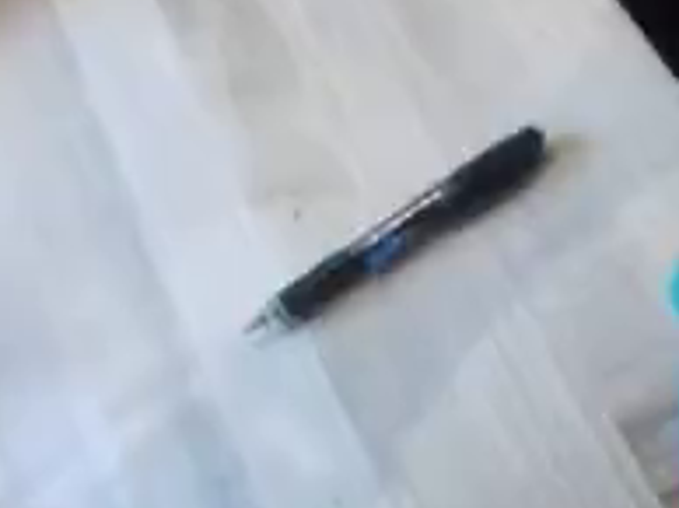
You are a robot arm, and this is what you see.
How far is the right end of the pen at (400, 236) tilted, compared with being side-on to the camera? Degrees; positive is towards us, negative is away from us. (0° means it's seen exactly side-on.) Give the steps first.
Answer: Ends: right (545, 141); left (250, 335)
Axis, left to right (right, down, forward): [0.81, -0.57, -0.10]
Result: 3
